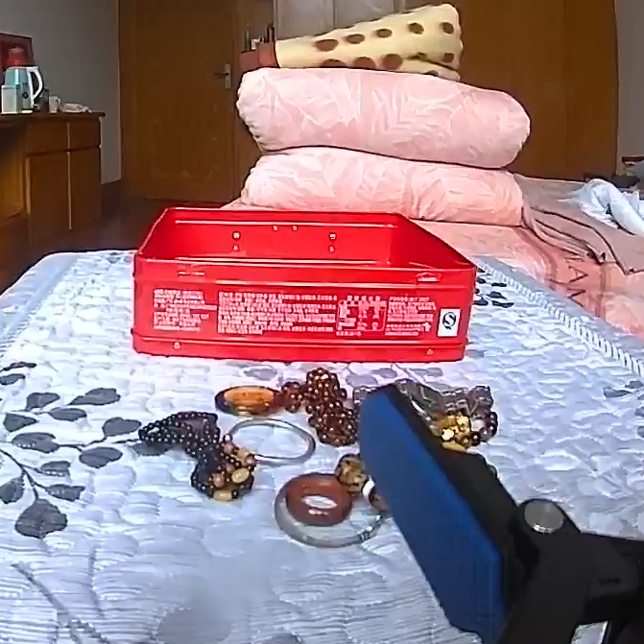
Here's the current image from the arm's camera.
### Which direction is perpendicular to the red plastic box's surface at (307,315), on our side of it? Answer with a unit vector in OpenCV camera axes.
[0.14, 0.32, -0.94]

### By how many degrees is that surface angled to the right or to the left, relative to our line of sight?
7 degrees to the right

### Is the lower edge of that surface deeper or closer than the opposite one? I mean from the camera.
deeper

